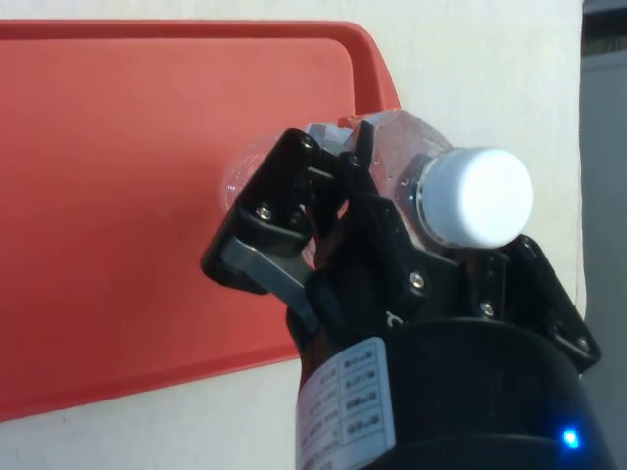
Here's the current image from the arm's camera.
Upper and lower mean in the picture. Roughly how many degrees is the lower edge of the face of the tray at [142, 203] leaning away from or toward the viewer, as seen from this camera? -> 4° away
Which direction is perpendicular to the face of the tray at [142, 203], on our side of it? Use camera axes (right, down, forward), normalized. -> x=0.38, y=0.11, z=-0.92
